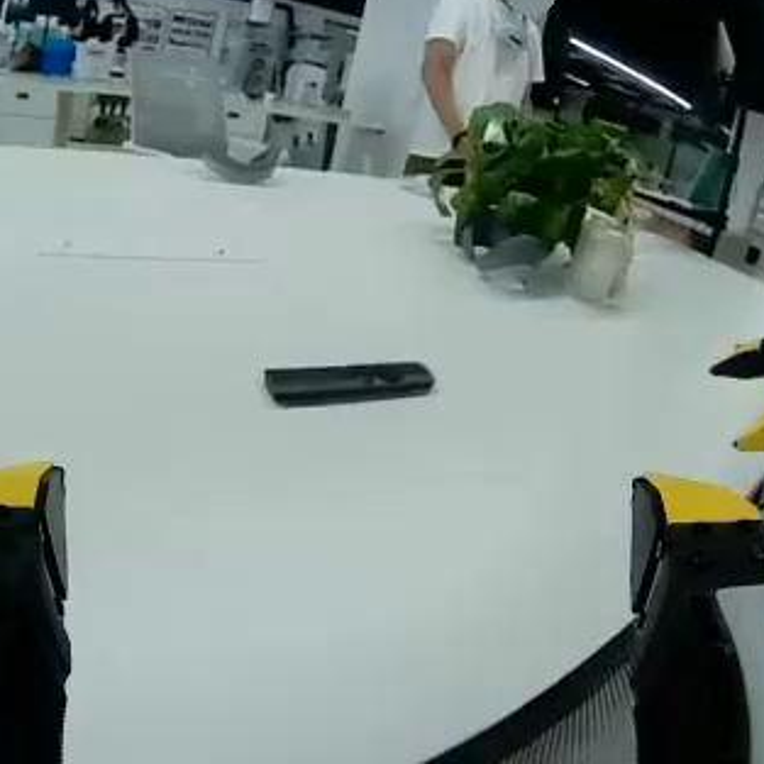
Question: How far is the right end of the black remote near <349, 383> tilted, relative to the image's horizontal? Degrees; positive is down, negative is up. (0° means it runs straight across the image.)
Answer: -4

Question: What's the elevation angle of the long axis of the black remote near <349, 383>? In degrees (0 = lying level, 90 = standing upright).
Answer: 0°

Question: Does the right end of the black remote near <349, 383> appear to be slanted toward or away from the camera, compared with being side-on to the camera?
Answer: away

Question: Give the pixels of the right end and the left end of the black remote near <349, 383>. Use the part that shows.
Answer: <433, 376> and <265, 387>

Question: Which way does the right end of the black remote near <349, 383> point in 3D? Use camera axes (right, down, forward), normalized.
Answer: x=0.88, y=-0.07, z=0.46

